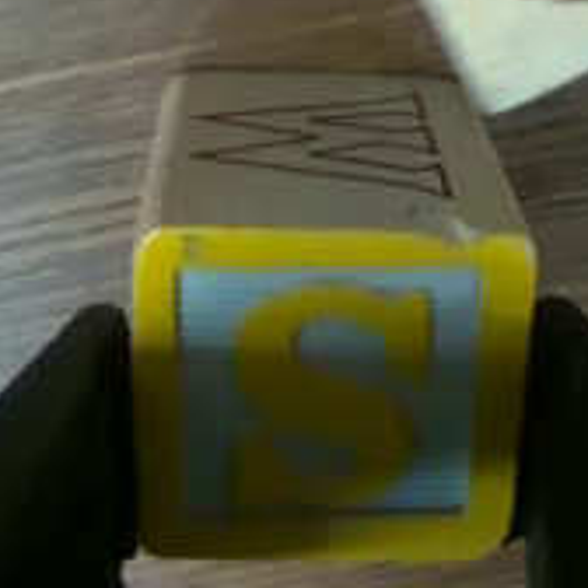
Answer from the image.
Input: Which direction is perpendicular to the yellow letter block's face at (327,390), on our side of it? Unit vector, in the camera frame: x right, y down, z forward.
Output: x=0.02, y=0.55, z=-0.84
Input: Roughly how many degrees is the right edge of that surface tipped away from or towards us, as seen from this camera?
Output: Away by 3°.
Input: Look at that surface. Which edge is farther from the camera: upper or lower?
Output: Lower.
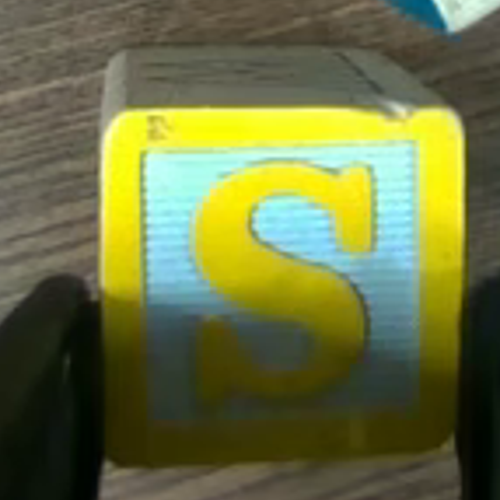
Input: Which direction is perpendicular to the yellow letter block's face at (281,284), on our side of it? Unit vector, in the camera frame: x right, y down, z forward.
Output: x=0.07, y=0.32, z=-0.94
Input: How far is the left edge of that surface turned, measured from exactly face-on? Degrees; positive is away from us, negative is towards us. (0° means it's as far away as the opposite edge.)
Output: -6
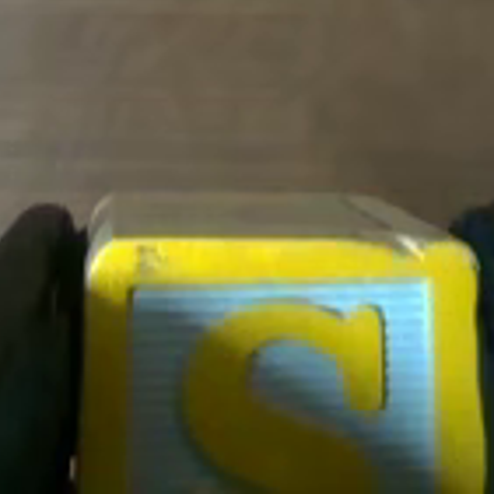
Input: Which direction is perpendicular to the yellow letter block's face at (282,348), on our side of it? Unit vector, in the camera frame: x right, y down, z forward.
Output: x=0.08, y=0.23, z=-0.97
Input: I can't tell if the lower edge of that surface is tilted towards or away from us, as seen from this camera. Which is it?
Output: Away.
